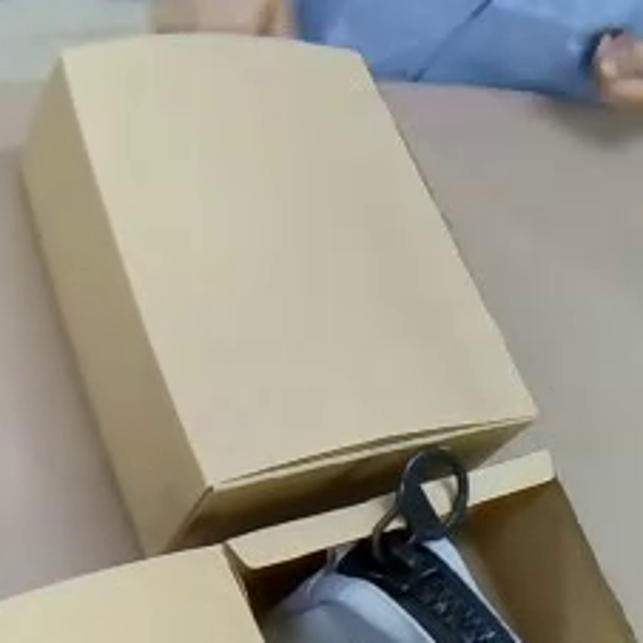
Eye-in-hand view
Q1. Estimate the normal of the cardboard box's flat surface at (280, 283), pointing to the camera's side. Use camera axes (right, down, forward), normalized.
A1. x=0.40, y=-0.54, z=-0.74

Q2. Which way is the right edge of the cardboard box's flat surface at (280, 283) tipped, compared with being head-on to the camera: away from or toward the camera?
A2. Away

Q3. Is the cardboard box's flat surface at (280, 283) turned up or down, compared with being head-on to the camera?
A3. Up

